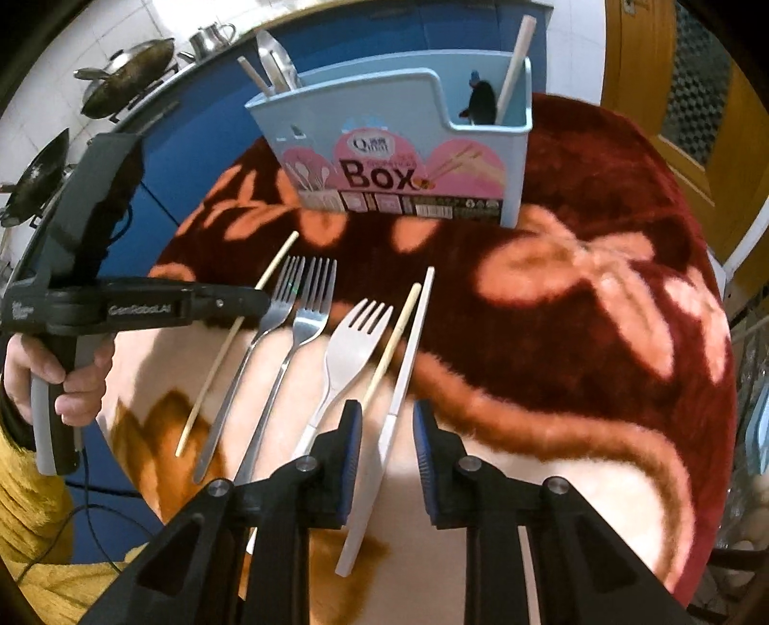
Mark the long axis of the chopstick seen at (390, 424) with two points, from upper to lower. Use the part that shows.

(433, 267) and (341, 576)

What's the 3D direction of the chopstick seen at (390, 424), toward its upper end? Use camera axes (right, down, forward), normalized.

[0.28, -0.88, 0.38]

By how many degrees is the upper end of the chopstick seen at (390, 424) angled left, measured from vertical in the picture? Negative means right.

-17

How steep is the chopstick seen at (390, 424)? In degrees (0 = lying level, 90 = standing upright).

3 degrees

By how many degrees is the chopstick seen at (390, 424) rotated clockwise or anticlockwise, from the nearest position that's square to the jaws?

19 degrees clockwise

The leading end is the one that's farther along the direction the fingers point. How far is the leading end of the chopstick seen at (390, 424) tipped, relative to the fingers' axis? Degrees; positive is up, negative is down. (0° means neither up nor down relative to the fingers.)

56

